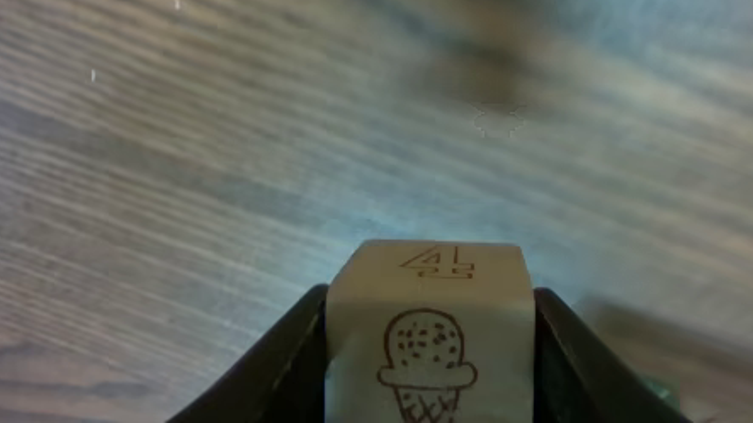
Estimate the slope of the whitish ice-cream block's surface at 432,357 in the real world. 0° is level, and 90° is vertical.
12 deg
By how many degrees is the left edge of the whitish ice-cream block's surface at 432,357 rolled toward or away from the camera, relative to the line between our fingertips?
Away by 3 deg
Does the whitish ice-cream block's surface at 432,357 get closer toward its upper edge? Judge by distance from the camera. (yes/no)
Yes
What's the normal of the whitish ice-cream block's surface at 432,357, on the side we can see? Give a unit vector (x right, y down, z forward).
(-0.15, 0.25, -0.96)
